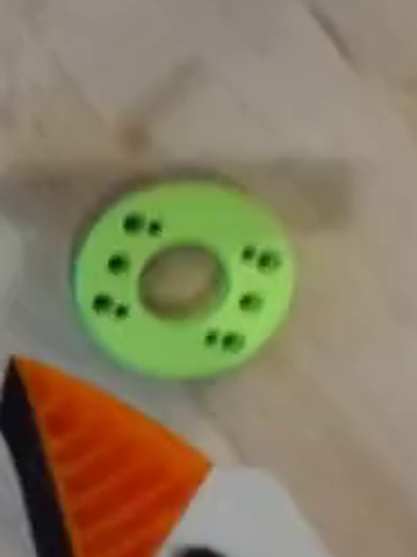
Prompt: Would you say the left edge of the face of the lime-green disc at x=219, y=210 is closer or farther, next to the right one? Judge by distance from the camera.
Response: closer

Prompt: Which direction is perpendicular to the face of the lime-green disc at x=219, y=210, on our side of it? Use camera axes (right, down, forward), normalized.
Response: x=0.21, y=0.12, z=-0.97

